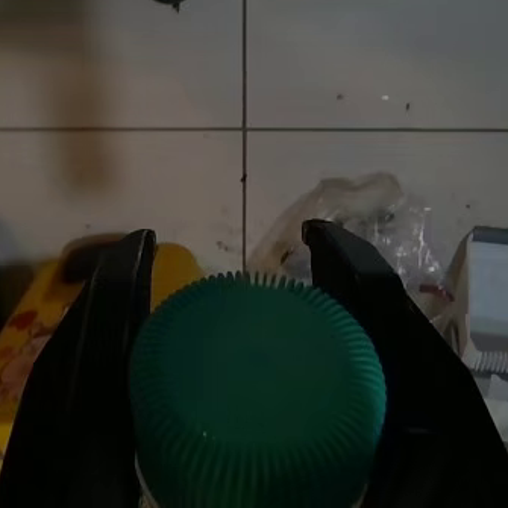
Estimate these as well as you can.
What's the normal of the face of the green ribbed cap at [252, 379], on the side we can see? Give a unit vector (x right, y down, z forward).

[0.03, -0.63, -0.78]

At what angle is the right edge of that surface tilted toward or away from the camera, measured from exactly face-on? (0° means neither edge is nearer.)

away from the camera by 2°

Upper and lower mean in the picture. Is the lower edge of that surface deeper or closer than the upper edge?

closer

